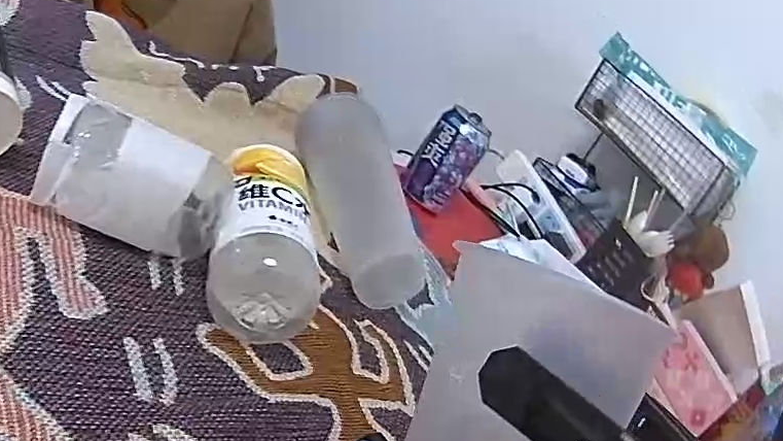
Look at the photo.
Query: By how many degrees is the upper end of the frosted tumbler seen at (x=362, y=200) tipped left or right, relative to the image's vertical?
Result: left by 16 deg
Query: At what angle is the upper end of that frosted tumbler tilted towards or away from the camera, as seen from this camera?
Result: away from the camera by 44 deg
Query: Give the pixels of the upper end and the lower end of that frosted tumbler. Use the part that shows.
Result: (x=328, y=93) and (x=390, y=309)
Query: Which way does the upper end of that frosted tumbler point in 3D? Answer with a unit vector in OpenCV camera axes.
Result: (-0.23, -0.73, 0.64)
